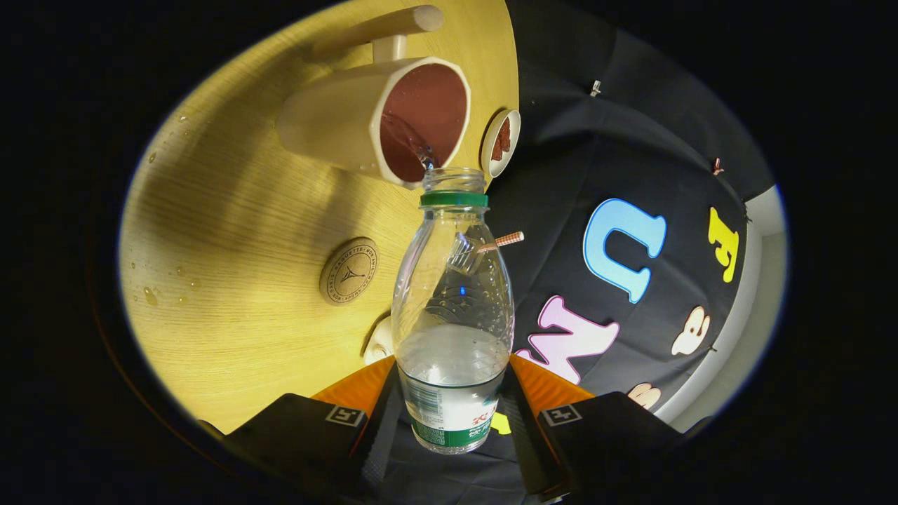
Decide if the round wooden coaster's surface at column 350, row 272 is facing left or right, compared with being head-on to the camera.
Right
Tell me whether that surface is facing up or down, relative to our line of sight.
Down
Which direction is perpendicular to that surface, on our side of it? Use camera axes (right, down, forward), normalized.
[0.91, 0.27, -0.32]
